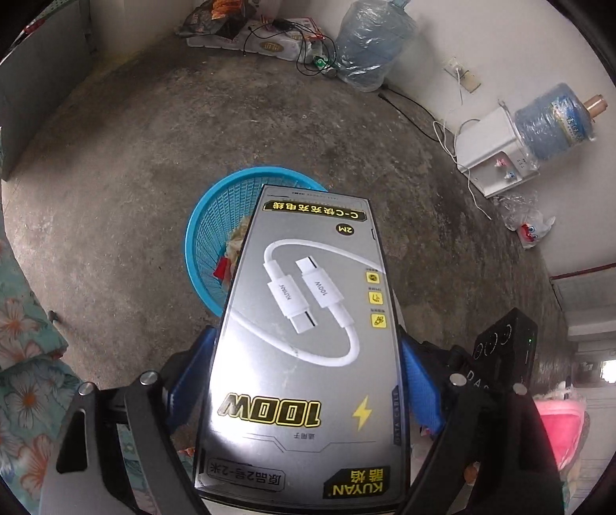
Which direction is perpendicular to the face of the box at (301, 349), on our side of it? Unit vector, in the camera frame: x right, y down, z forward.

x=0.10, y=-0.66, z=-0.75

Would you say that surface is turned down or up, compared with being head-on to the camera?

Up

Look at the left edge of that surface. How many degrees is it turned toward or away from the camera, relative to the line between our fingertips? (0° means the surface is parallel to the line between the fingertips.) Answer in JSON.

{"direction": "toward", "degrees": 3}

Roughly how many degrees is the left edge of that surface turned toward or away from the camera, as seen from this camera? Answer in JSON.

{"direction": "toward", "degrees": 5}

